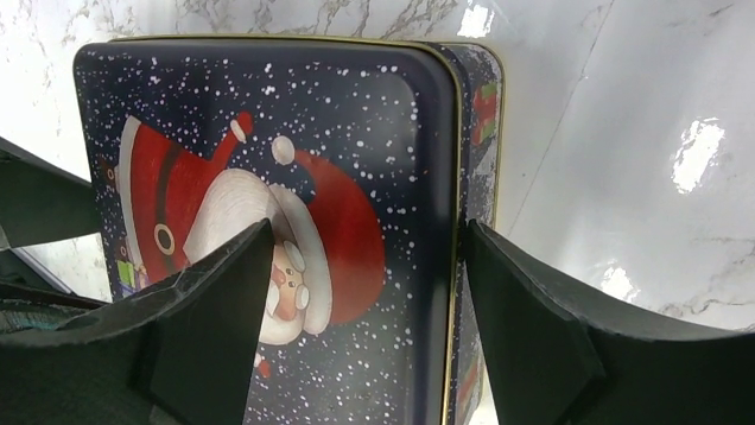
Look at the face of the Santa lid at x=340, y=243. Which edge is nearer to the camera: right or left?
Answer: Right.
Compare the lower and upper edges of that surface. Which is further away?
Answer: Lower.
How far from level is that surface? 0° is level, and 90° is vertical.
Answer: 1 deg.
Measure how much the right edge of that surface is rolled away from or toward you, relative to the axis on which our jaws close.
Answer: 29 deg toward.
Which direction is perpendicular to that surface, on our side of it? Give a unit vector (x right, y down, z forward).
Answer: (-0.48, 0.31, -0.82)
